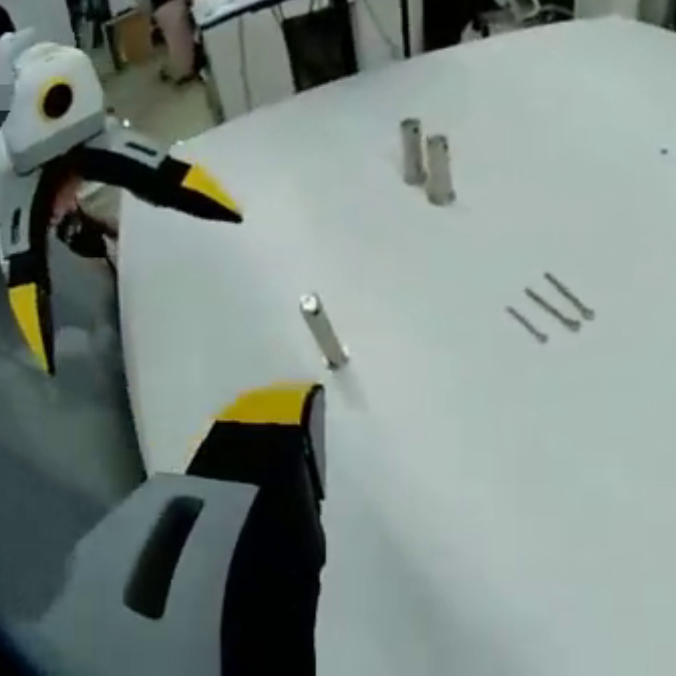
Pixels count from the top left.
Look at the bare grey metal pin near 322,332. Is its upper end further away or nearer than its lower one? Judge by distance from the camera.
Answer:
nearer
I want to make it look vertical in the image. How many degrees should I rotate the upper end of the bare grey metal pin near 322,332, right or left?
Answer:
turn it right by 25°
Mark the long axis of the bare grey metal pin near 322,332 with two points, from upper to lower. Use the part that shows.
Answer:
305,295 and 340,368
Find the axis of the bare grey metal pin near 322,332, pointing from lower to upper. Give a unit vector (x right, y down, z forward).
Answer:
(-0.25, -0.57, -0.78)
